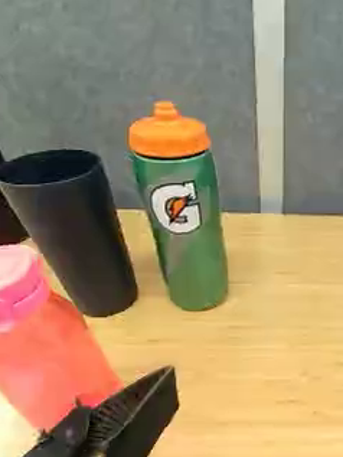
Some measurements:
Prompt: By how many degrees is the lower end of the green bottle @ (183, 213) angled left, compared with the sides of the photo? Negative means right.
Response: -12

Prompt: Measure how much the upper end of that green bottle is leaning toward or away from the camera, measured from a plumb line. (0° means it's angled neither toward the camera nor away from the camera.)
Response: away by 3 degrees

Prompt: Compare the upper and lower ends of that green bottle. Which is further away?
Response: lower

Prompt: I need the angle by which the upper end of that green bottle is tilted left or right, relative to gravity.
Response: left by 1 degree

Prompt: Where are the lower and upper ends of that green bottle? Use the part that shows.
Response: (204, 309) and (159, 101)

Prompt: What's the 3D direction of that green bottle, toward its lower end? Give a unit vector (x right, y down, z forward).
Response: x=0.18, y=0.87, z=0.46

